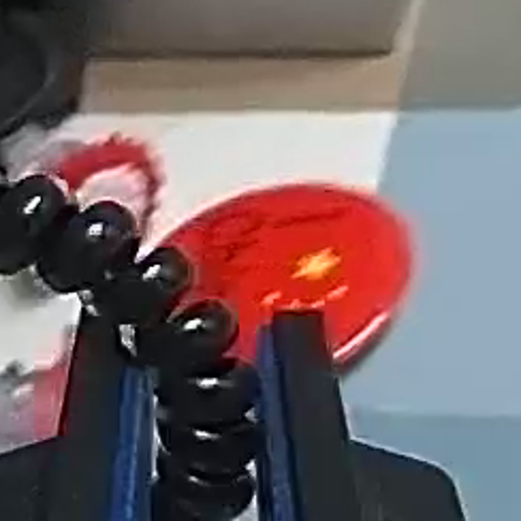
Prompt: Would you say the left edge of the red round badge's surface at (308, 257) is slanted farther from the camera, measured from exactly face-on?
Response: yes

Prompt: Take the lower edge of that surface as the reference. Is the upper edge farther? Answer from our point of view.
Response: yes

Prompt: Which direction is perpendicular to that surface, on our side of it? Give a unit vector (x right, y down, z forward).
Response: (-0.22, -0.75, -0.63)

